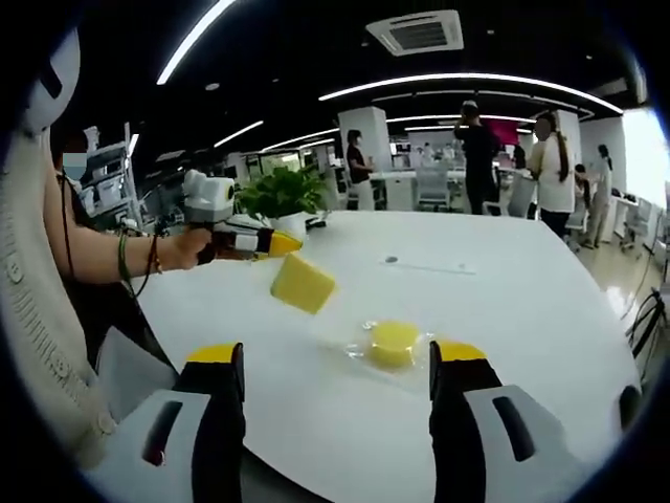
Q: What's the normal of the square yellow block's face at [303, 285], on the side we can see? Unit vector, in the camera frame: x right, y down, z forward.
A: x=0.15, y=0.11, z=-0.98
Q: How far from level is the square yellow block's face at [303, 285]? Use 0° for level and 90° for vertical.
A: 75 degrees
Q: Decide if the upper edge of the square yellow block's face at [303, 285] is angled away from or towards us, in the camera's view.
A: towards
